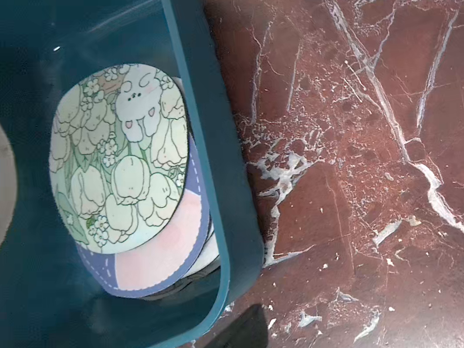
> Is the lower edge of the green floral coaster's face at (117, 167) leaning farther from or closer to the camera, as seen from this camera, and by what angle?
closer by 3 degrees
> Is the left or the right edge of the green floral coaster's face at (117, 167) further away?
left
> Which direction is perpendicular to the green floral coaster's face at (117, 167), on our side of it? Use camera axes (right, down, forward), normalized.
x=-0.66, y=0.00, z=-0.75
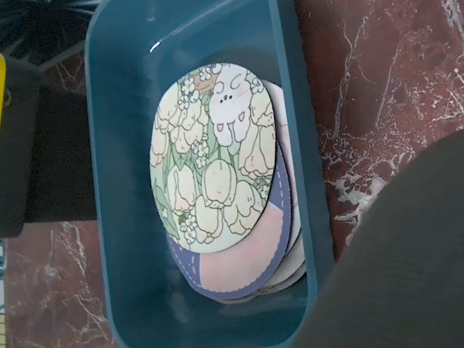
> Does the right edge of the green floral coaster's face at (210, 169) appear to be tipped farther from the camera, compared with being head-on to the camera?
no
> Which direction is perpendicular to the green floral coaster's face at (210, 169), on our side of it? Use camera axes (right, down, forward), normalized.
x=-0.70, y=-0.07, z=-0.71
